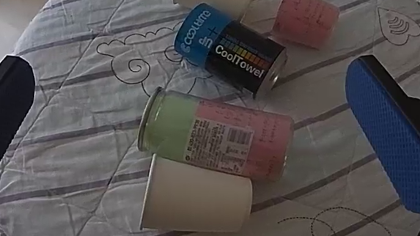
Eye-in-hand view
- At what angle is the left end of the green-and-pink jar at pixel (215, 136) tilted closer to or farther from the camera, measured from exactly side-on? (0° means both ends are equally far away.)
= 3° farther
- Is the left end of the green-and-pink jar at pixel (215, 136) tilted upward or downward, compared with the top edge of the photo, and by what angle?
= 14° up
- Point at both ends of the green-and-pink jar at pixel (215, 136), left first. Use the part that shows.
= (142, 116) and (288, 152)
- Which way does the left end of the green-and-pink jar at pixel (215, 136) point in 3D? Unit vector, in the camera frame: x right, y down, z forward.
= [-0.96, -0.26, 0.08]
